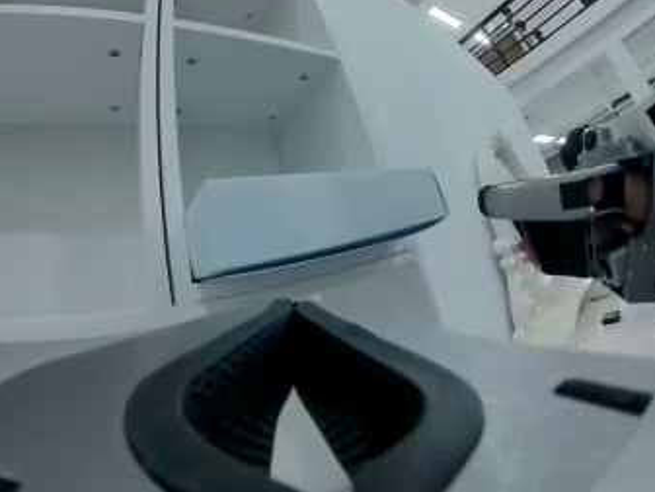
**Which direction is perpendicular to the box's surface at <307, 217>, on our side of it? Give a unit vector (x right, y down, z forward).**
[0.50, -0.16, -0.85]

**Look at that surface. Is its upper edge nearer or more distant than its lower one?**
more distant

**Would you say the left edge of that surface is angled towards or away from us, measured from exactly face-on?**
towards

